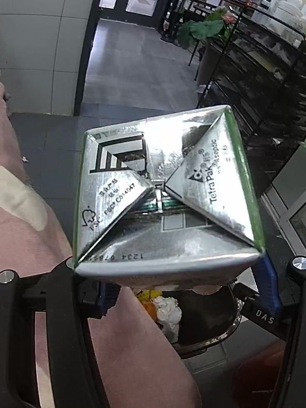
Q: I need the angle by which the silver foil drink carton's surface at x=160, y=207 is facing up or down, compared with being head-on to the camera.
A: 20 degrees up.
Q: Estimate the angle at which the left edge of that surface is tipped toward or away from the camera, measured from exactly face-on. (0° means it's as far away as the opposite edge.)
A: 13 degrees away.
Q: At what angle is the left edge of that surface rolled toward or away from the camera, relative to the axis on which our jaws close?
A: 6 degrees away.
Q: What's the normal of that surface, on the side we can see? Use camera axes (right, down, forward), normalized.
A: (-0.23, -0.34, -0.91)
